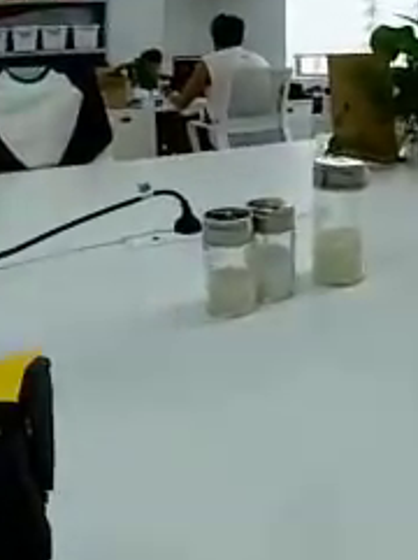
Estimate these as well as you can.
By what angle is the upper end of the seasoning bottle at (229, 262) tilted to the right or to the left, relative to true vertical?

2 degrees to the left

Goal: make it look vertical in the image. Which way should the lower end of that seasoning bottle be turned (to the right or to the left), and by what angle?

turn it 4 degrees to the left

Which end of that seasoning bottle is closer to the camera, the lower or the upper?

the upper end

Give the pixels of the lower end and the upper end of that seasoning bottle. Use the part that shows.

(233, 317) and (225, 207)

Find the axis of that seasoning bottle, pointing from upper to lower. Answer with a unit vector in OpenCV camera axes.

[0.08, 0.92, 0.39]

